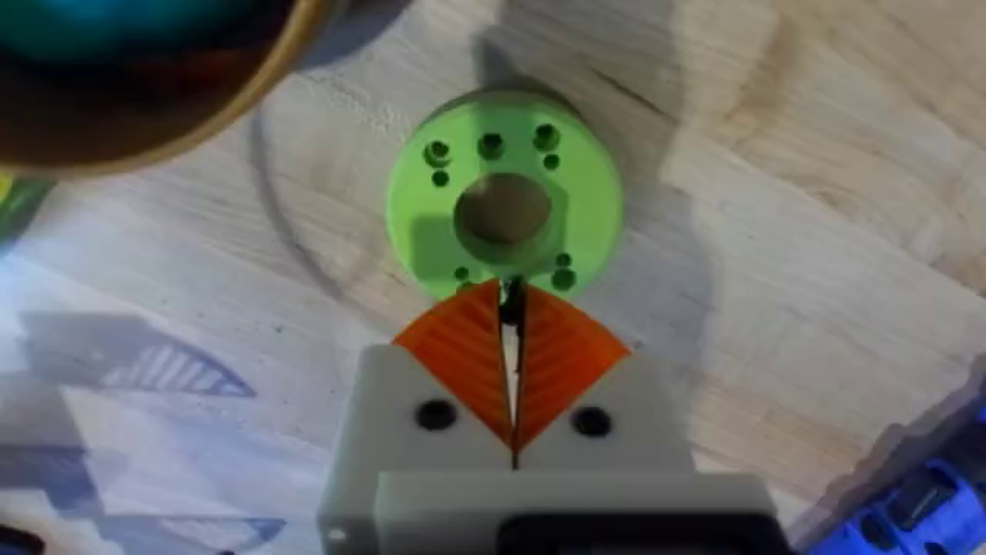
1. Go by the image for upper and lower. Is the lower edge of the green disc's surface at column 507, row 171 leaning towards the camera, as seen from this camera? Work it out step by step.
Normal (right, down, forward): [-0.01, 0.50, -0.87]
Result: no
